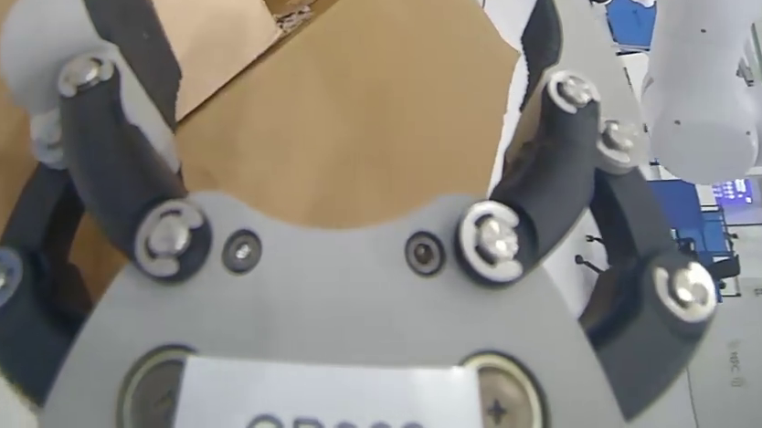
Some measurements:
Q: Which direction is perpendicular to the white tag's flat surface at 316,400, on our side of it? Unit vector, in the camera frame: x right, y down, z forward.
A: [-0.02, -0.38, -0.93]
